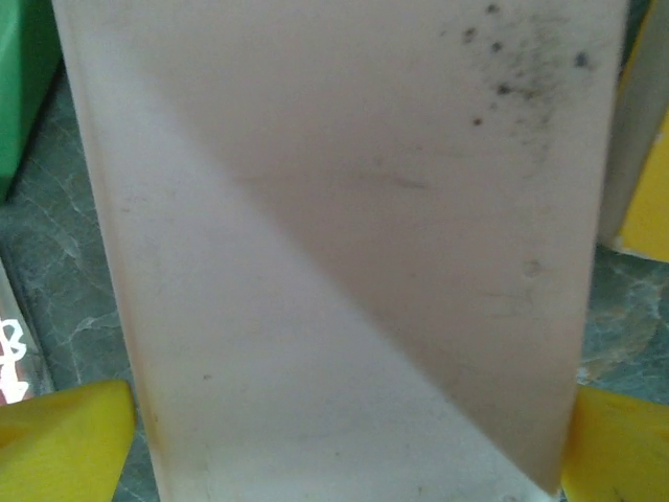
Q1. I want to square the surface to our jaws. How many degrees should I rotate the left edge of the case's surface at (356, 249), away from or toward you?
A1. Turn it toward me by 3°

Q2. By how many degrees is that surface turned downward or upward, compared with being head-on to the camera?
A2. Downward by 16°

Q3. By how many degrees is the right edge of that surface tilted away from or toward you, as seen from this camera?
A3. Toward me by 1°

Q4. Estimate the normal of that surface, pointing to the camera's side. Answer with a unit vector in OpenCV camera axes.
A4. (-0.06, 0.27, -0.96)

